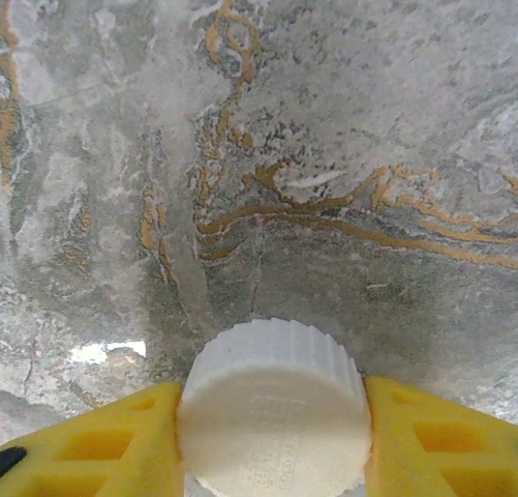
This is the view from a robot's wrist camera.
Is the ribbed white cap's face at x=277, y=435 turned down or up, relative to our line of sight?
down

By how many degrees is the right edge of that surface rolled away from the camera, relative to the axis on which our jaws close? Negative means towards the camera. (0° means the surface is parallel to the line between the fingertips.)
-2

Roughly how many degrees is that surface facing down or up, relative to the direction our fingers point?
up by 5°

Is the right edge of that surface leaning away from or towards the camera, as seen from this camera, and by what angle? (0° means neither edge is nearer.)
towards by 2°

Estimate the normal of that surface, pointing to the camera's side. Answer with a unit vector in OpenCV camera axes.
[-0.06, 0.34, -0.94]

